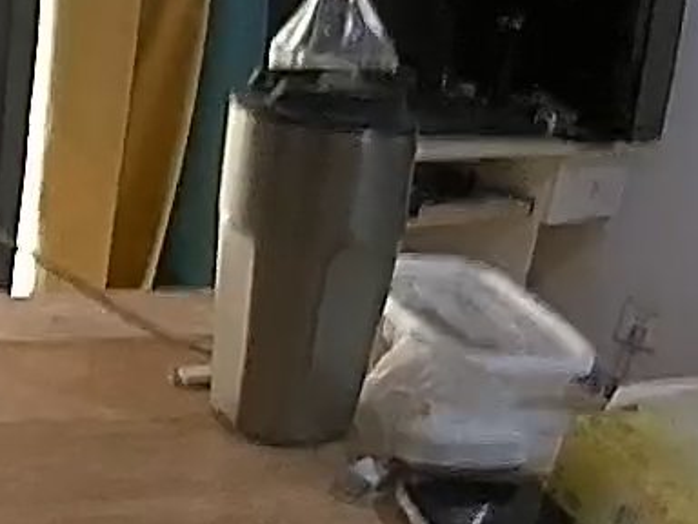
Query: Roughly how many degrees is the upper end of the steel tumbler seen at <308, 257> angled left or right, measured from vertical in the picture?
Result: Right by 7 deg.
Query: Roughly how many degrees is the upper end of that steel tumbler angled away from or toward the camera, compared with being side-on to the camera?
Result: Toward the camera by 20 deg.
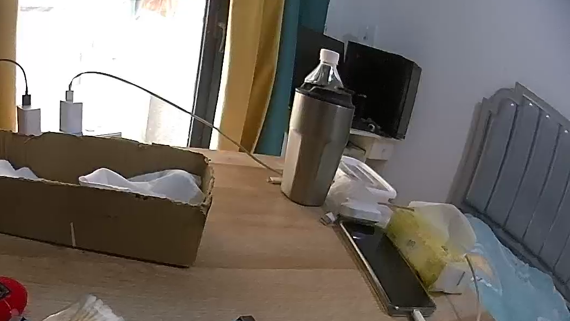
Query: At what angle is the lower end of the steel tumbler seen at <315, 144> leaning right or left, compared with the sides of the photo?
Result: Left by 12 deg.
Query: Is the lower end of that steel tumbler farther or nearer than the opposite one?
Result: Farther.
